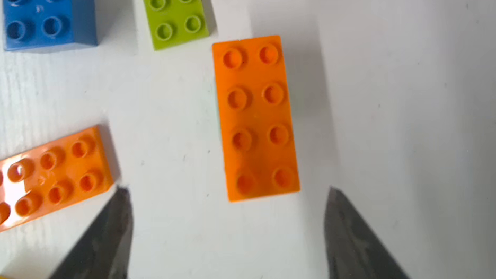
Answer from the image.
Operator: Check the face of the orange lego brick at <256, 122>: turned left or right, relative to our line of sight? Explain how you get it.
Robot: Normal (right, down, forward): x=0.13, y=0.16, z=-0.98
Result: Right
